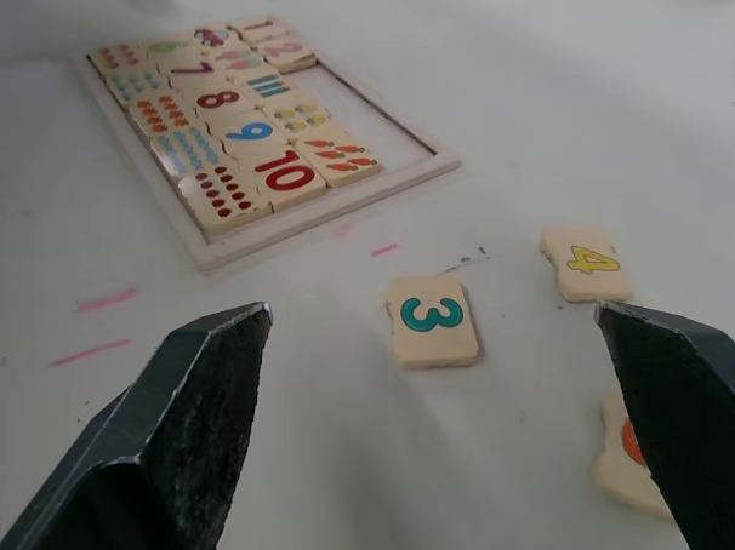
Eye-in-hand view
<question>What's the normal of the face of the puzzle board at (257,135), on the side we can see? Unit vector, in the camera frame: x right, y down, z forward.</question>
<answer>(0.03, -0.67, -0.75)</answer>
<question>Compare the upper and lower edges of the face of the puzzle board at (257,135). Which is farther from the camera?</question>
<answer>Upper.</answer>
